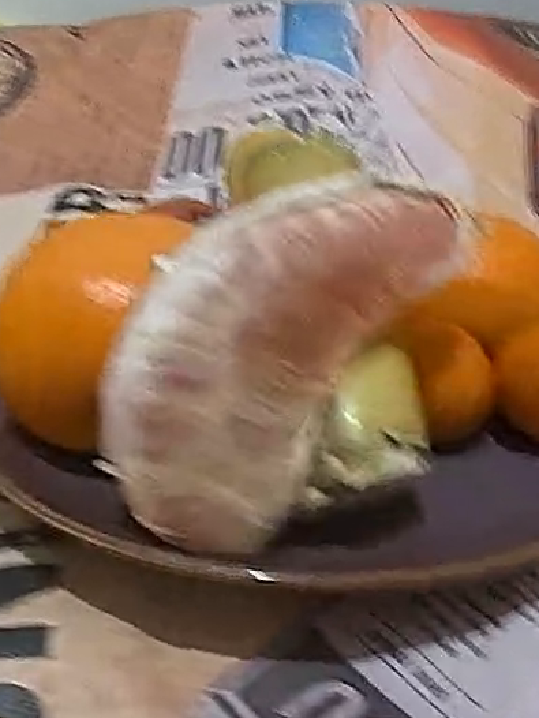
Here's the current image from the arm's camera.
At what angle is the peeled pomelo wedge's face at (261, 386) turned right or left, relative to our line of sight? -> 26° right
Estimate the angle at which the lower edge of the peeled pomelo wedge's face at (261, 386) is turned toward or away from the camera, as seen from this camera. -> 3° toward the camera
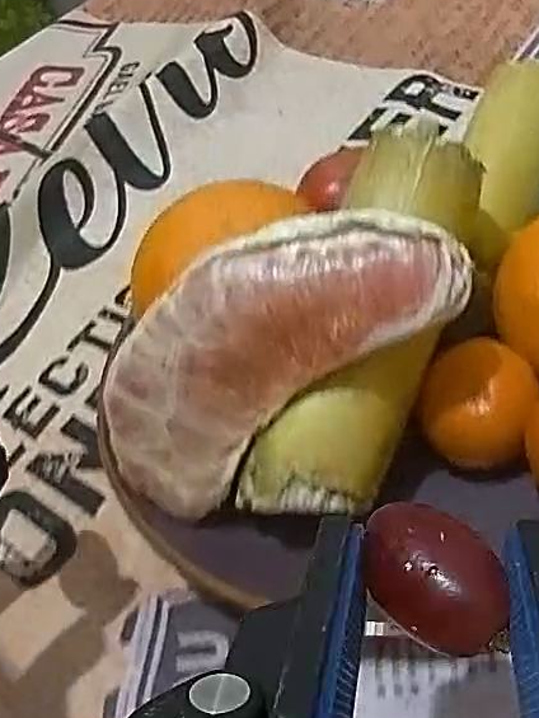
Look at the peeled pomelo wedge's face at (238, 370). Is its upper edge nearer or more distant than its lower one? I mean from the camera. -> nearer
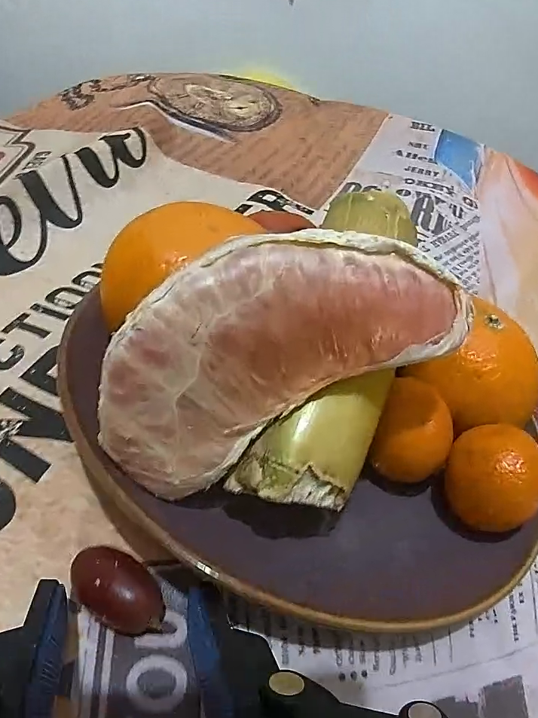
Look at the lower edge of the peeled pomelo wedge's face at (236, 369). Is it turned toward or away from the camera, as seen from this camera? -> away from the camera
